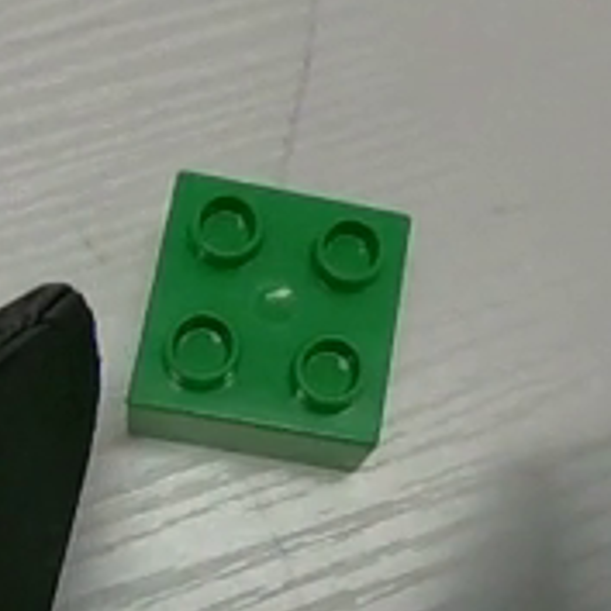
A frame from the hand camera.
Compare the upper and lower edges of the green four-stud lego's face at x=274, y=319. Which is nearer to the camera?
Lower.
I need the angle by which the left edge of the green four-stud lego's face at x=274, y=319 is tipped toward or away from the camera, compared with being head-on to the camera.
Toward by 7 degrees.
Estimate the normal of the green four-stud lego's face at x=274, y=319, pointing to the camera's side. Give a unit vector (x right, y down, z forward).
x=0.13, y=-0.25, z=-0.96
